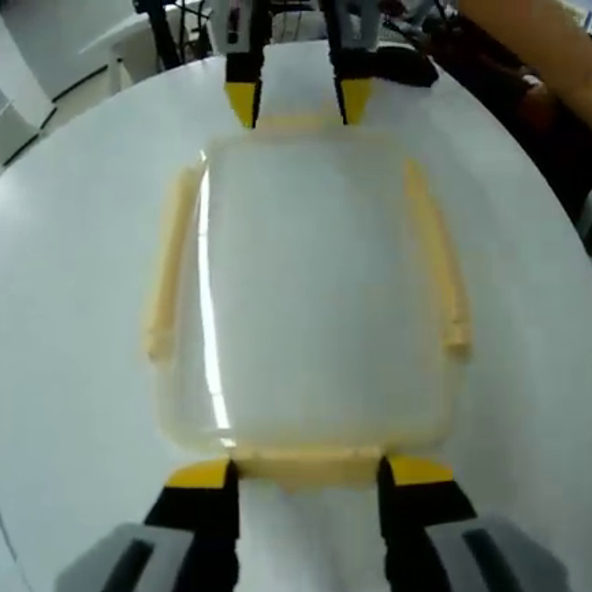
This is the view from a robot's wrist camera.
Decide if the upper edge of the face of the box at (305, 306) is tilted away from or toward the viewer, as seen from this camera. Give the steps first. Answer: Normal (right, down, forward): [-0.06, -0.37, -0.93]
Result: Away
